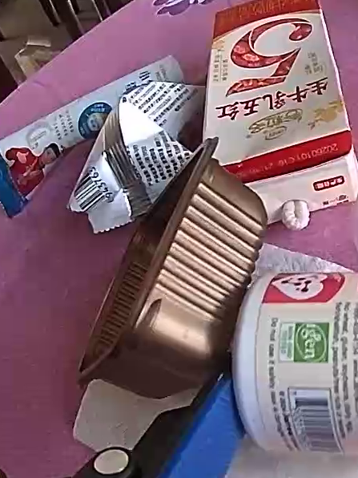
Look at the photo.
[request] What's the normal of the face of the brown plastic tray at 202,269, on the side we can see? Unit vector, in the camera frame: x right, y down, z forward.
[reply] [0.48, -0.21, -0.85]
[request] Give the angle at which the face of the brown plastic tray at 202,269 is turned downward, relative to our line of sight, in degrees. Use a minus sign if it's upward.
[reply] -11
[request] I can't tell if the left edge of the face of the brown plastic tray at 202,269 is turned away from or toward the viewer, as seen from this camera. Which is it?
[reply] toward the viewer
